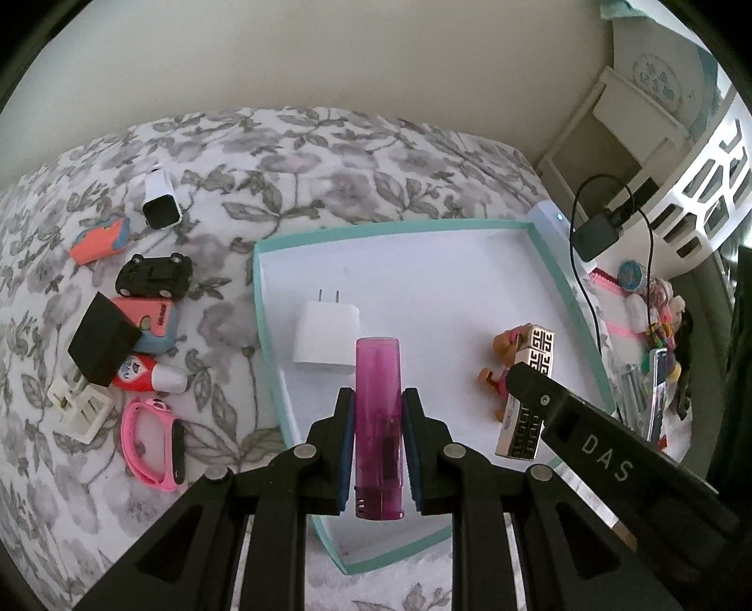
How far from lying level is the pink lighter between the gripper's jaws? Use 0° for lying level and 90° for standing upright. 4 degrees
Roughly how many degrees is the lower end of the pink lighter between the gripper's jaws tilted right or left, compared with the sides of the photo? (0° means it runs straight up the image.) 1 degree right
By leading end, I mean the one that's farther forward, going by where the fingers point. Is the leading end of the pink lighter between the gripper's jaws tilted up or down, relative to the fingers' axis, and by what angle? 56 degrees up
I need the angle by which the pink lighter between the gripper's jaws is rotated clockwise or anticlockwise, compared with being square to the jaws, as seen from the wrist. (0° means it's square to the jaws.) 1 degree anticlockwise
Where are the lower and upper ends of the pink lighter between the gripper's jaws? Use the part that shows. column 378, row 521 and column 376, row 337
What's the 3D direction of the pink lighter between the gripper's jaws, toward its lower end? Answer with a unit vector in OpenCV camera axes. [0.01, 0.92, -0.38]
